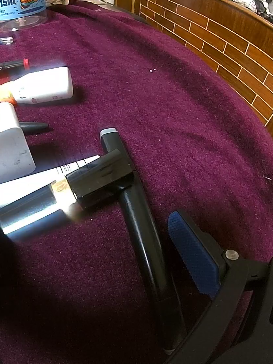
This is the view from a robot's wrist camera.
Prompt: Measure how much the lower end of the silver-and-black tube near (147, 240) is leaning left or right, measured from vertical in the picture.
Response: right by 15 degrees

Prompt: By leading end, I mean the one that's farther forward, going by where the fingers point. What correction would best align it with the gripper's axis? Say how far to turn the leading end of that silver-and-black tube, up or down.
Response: turn it down by 43 degrees

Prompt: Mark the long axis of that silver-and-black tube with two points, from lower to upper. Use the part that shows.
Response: (172, 352) and (112, 126)

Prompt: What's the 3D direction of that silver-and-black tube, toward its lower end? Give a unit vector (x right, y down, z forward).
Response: (0.30, 0.89, -0.34)

